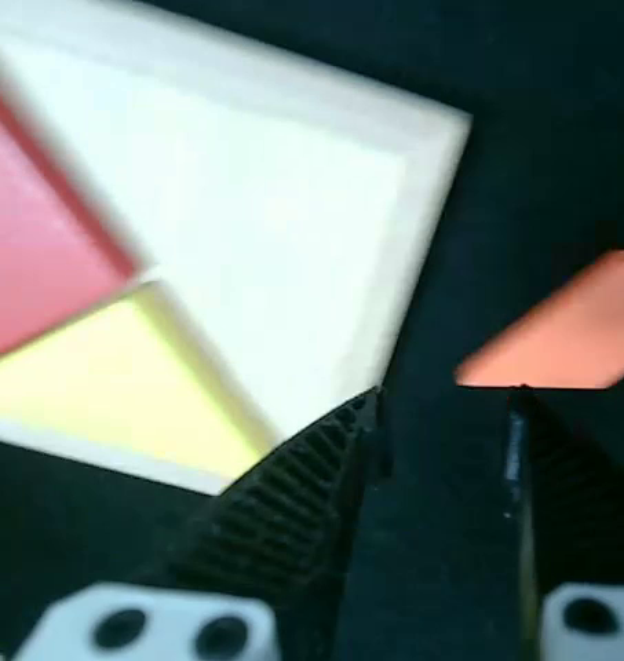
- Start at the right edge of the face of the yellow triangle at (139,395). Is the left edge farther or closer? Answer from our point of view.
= Farther.
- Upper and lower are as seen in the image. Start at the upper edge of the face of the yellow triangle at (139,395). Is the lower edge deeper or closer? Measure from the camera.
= Deeper.
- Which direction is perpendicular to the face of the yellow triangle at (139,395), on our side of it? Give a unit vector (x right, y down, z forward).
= (-0.17, 0.53, -0.83)
